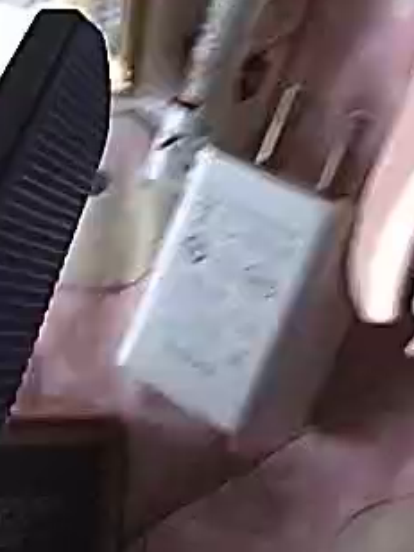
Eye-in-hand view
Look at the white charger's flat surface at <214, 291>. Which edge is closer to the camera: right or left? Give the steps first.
Normal (right, down, forward): [-0.57, -0.03, -0.82]
Result: Right.
